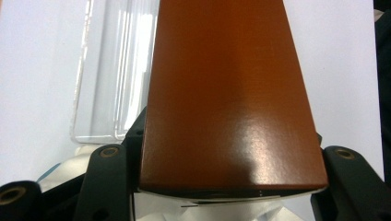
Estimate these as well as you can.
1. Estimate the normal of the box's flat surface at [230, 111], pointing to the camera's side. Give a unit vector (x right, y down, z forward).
x=-0.01, y=-0.35, z=-0.94
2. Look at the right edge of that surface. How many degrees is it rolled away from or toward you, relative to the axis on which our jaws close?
1° toward me.
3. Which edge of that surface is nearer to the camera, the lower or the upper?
The lower edge.
